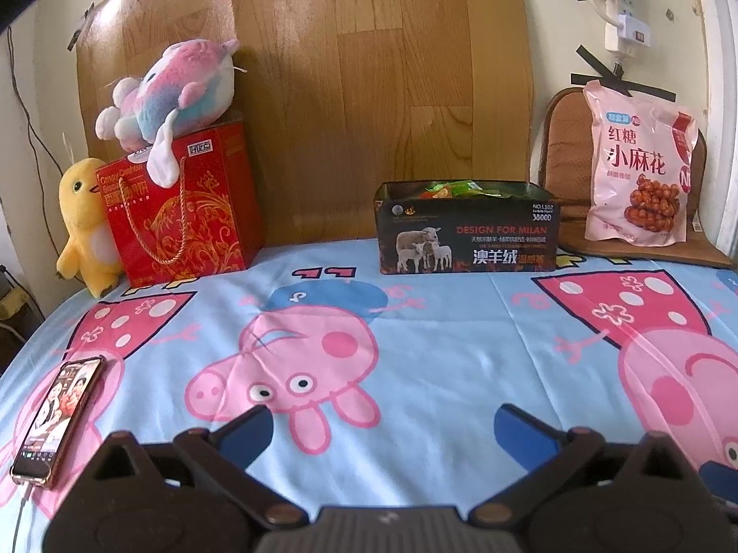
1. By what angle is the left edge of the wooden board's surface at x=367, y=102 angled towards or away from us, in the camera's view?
Away from us by 5 degrees
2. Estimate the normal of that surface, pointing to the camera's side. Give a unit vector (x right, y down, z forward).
x=-0.08, y=0.48, z=-0.87
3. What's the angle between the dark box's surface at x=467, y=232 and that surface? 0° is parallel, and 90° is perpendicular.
5 degrees
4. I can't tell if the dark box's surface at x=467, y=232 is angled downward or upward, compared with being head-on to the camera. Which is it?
Downward
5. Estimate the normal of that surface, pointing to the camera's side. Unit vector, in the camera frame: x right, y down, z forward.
x=-0.11, y=0.41, z=-0.91
